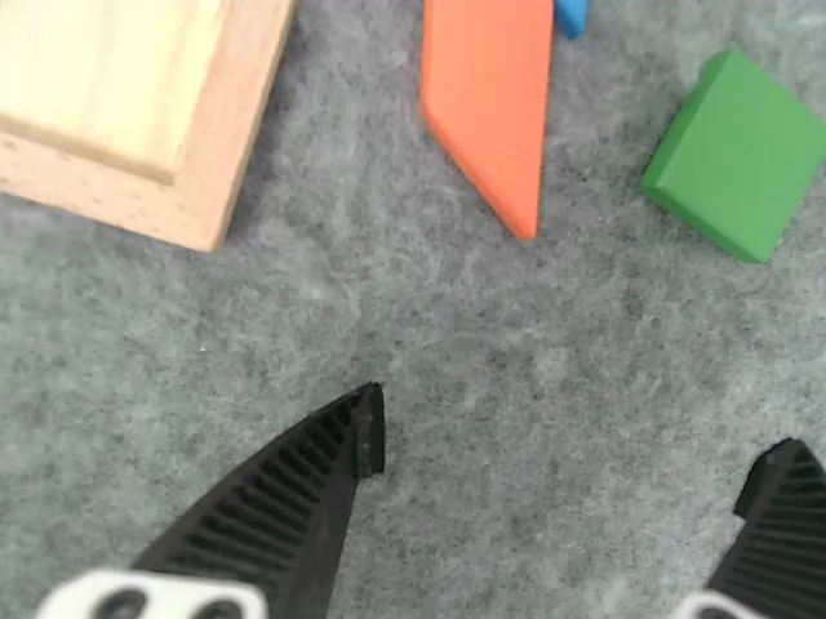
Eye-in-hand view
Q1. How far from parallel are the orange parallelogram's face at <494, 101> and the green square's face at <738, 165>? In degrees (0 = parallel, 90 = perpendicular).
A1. 2 deg.

